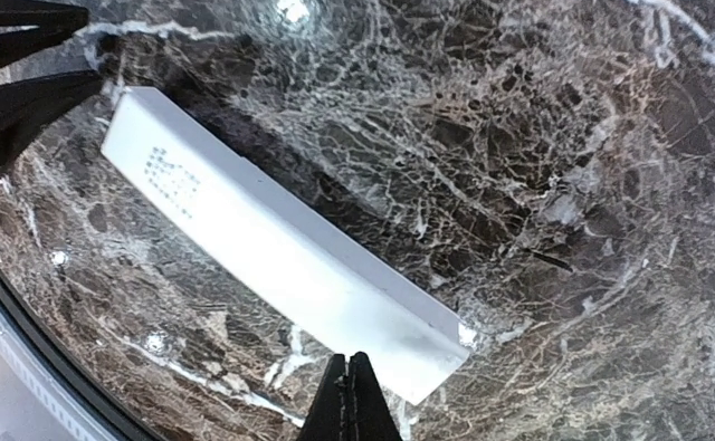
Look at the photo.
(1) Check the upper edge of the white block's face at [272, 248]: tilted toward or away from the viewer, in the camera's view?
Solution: Toward the viewer
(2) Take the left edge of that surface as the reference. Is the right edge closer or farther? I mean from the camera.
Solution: Closer
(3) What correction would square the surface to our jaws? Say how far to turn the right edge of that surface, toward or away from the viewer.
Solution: Turn it 13 deg away from the viewer
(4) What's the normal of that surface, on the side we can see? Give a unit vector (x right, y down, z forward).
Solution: [-0.21, 0.25, -0.95]
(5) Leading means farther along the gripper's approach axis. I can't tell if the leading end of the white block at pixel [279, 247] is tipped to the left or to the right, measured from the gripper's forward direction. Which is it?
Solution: To the left
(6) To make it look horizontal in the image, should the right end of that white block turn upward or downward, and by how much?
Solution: Turn it 38 deg upward
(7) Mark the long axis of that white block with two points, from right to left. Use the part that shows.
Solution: [457, 371] and [113, 107]
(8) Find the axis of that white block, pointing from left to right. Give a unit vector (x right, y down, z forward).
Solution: [0.81, 0.59, -0.02]
